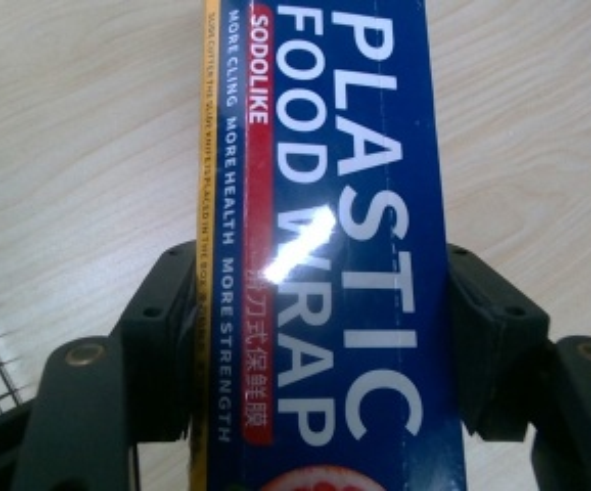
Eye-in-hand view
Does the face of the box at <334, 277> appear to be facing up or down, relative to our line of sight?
Up.
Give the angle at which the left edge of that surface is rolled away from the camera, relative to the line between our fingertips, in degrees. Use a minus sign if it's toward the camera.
-7
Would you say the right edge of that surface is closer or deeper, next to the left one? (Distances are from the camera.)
Deeper.
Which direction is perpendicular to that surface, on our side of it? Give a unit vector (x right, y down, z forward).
(0.18, -0.24, -0.95)
